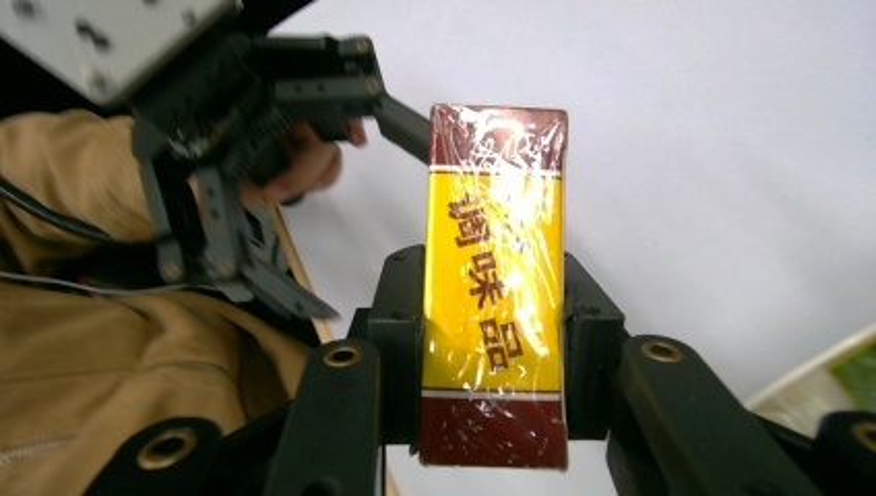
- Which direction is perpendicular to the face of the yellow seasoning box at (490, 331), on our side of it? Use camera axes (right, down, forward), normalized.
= (-0.05, -0.16, -0.99)
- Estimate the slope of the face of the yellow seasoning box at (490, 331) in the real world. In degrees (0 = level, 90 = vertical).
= 21 degrees
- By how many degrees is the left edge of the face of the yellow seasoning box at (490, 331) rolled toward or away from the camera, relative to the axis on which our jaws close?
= away by 3 degrees
